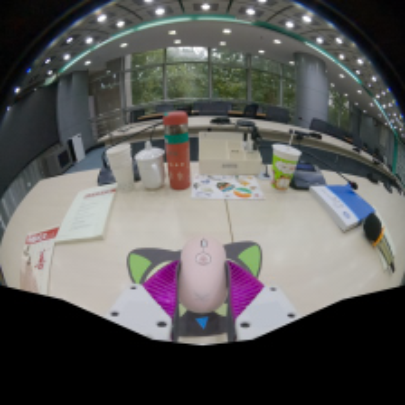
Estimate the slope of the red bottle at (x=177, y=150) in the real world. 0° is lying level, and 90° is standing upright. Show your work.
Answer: Ends: upper (x=174, y=111); lower (x=181, y=189)
Axis, lower to upper (right, down, forward): (-0.03, -0.84, -0.54)
Up: (-0.02, -0.80, -0.60)
Result: 86°
